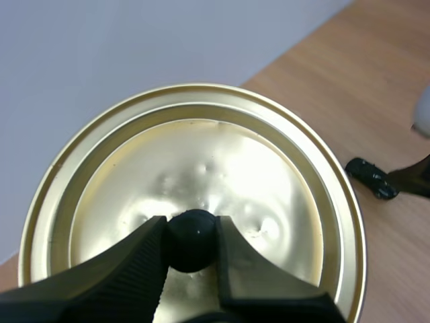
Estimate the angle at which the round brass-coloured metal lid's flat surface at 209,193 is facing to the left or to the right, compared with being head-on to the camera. 3 deg to the left
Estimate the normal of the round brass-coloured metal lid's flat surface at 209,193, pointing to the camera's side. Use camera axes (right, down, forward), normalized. (-0.02, -0.21, -0.98)
